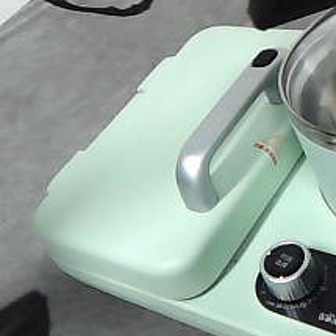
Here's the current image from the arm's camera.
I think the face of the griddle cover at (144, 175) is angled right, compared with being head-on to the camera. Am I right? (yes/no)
No
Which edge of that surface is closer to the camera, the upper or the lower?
The lower edge
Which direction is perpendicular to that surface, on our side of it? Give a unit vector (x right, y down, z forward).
[-0.41, -0.67, -0.62]
